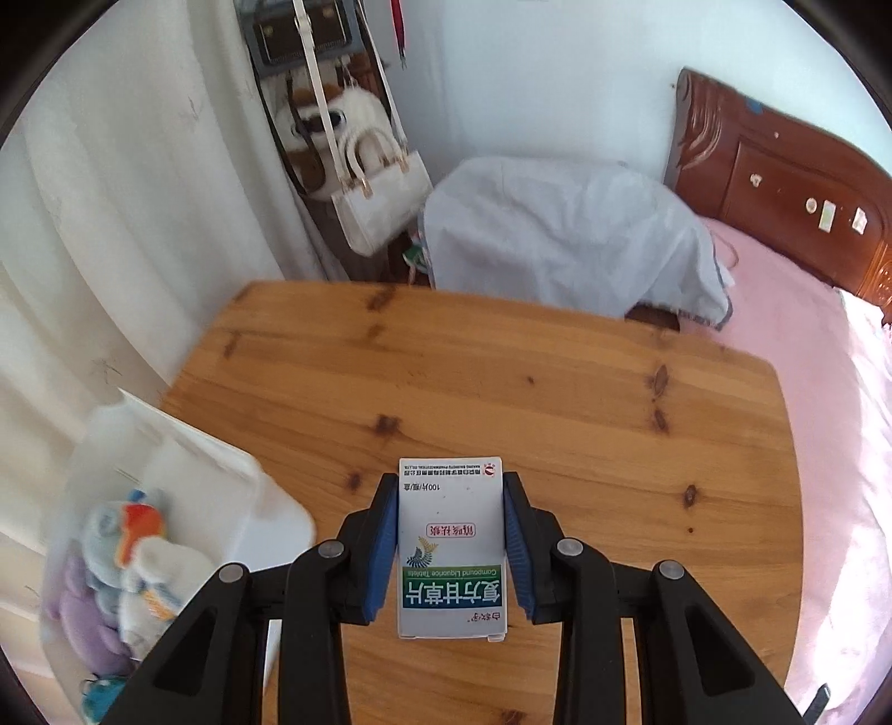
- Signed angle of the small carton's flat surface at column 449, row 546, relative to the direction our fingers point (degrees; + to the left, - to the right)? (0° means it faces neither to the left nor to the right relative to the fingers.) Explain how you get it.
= Normal (right, down, forward): [0.05, -0.55, -0.83]
Fingers: [0.01, -0.18, 0.98]
Result: -5
